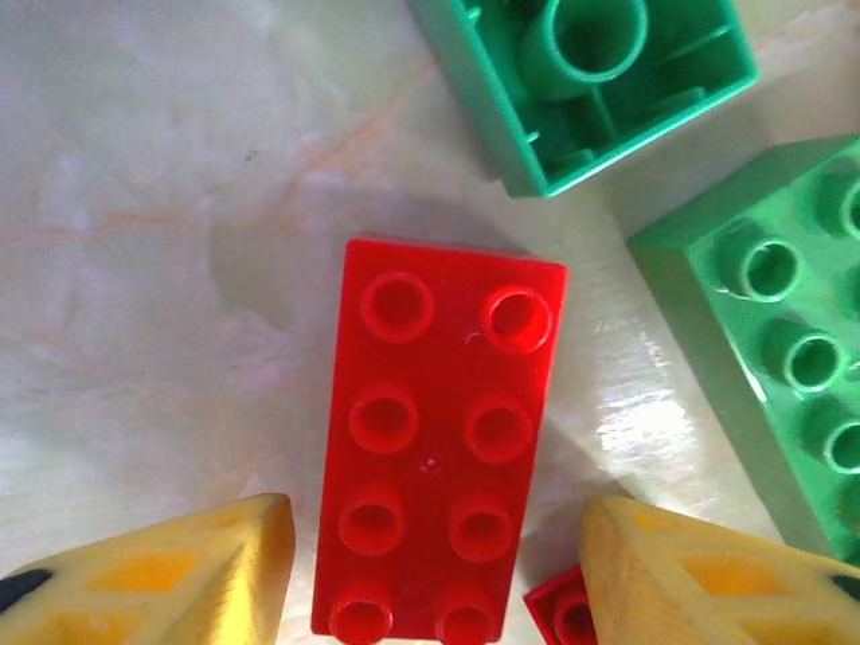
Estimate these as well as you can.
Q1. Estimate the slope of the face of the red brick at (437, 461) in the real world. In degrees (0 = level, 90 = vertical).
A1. 3 deg

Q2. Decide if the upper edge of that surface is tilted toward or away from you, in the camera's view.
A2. toward me

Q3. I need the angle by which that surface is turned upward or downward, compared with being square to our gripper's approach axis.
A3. upward by 17 deg

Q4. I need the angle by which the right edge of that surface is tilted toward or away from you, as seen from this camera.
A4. away from me by 3 deg

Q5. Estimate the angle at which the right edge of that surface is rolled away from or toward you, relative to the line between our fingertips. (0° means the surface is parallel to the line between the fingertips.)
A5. away from me by 3 deg

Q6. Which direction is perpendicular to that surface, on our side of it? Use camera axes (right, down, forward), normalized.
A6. x=0.03, y=0.22, z=-0.98

